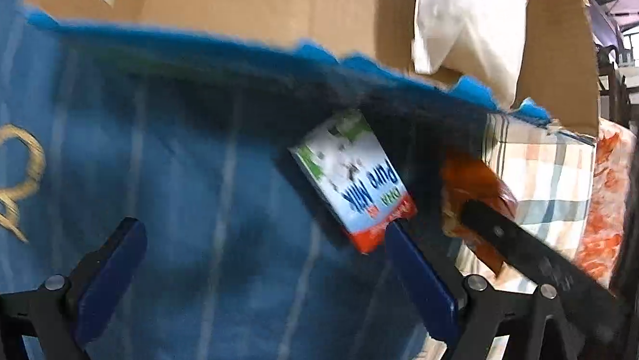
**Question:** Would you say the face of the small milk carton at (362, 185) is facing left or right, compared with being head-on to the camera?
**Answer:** right

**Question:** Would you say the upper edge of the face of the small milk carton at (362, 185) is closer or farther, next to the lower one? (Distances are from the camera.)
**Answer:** closer

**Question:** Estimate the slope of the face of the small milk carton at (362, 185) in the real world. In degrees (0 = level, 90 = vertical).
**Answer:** 3 degrees

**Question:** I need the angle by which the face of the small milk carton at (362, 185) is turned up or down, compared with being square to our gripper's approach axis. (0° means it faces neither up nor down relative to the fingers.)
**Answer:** 14 degrees up

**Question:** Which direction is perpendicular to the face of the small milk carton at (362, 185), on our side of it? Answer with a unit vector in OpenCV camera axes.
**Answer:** [0.23, 0.18, -0.96]

